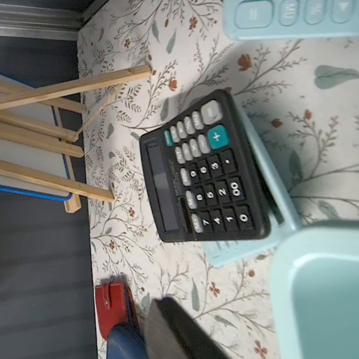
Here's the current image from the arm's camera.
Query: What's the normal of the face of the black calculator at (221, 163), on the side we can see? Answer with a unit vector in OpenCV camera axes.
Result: [-0.84, 0.11, -0.52]
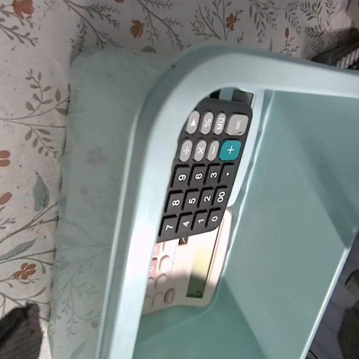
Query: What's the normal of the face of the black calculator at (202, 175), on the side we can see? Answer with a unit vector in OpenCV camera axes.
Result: [0.57, 0.47, -0.68]
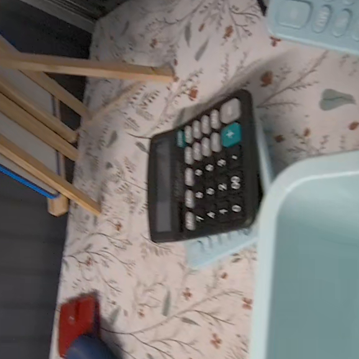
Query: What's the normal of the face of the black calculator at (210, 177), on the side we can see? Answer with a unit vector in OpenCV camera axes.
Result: [-0.81, -0.16, -0.57]
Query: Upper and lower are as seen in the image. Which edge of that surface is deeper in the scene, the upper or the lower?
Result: Upper
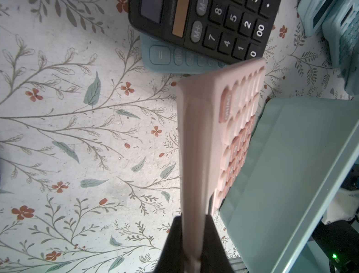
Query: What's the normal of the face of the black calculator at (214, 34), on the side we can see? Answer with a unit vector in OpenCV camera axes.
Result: [0.18, 0.36, -0.92]
